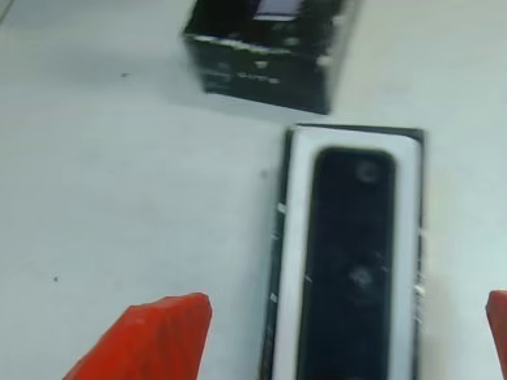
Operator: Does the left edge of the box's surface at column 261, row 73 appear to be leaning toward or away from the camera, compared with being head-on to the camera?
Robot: Away from the camera.
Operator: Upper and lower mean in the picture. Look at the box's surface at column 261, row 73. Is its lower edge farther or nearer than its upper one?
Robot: Farther.
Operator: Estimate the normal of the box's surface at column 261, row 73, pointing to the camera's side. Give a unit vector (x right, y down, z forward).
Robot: x=-0.31, y=0.81, z=-0.50
